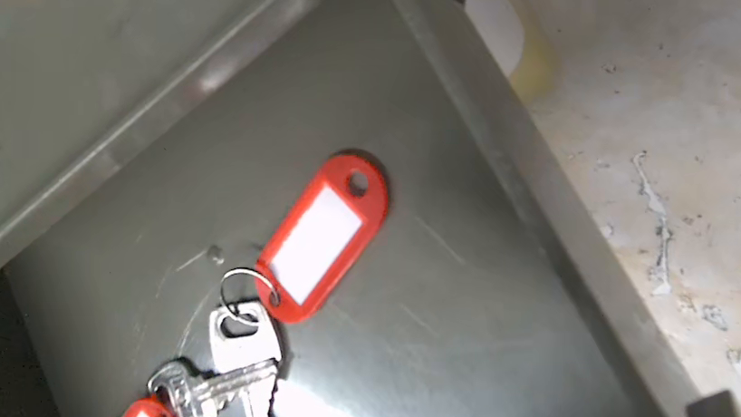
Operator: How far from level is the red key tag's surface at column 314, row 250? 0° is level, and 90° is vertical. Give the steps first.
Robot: Normal (right, down, forward): x=-0.38, y=0.15, z=-0.91
Up: x=-0.40, y=0.08, z=-0.92
Result: 4°
